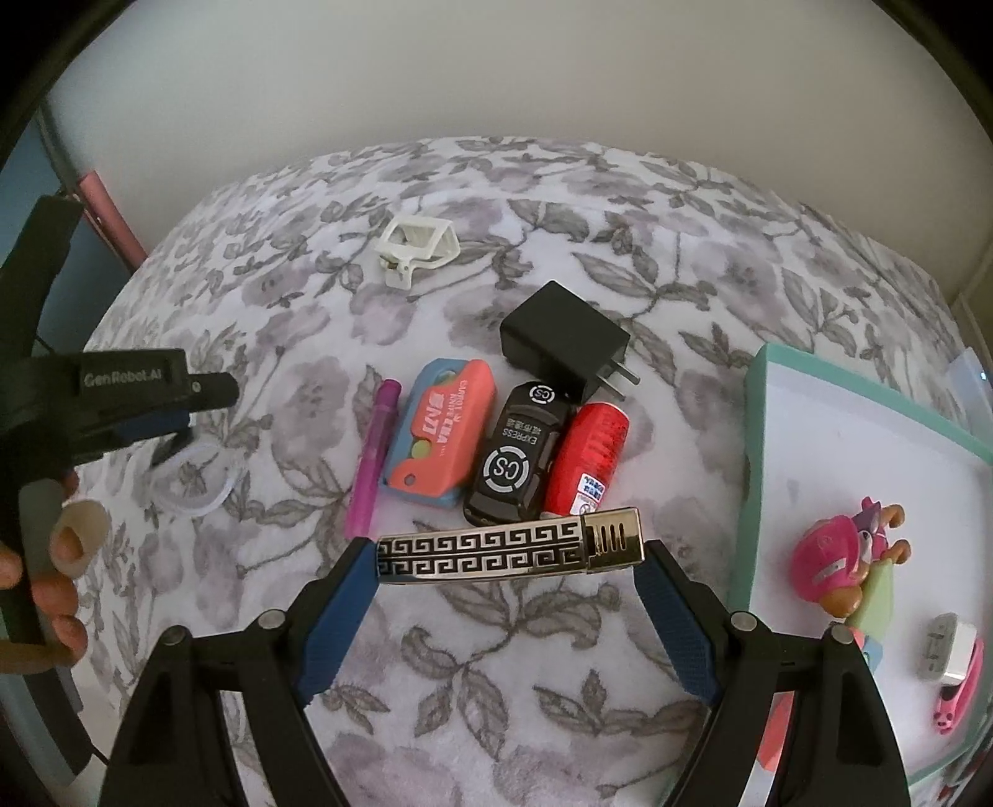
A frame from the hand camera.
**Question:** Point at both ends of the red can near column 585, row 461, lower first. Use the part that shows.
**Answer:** column 561, row 519 and column 608, row 402

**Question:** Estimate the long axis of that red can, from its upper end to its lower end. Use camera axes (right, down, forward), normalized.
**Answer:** (-0.43, 0.84, -0.34)

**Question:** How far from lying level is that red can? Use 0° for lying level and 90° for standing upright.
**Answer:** 4 degrees

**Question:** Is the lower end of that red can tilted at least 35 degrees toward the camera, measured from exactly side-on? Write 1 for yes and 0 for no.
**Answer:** 0

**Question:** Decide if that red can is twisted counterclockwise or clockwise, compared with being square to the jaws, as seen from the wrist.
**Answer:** clockwise

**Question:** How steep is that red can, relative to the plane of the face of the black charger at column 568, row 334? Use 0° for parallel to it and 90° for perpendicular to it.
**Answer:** 1 degree

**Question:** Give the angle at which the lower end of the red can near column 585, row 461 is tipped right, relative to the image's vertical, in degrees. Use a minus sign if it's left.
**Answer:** -22

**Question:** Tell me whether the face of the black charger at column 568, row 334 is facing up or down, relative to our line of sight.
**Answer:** up

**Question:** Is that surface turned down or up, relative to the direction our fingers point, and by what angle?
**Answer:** up by 34 degrees

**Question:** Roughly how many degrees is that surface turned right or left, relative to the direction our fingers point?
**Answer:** left by 3 degrees

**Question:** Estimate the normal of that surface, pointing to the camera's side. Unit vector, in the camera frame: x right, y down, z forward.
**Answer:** (-0.06, -0.42, -0.91)

